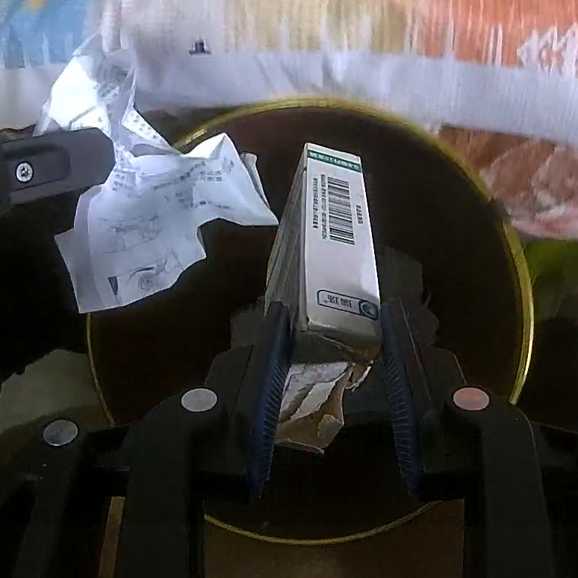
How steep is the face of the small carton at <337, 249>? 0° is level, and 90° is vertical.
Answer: 40°
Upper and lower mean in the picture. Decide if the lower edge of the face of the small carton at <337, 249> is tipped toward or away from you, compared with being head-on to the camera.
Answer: Toward
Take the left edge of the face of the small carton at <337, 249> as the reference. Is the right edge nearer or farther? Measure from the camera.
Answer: Farther
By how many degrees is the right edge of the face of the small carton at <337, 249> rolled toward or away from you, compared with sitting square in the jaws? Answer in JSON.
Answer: {"direction": "away", "degrees": 19}
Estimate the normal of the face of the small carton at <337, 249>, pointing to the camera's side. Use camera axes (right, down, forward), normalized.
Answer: x=0.26, y=-0.60, z=-0.76
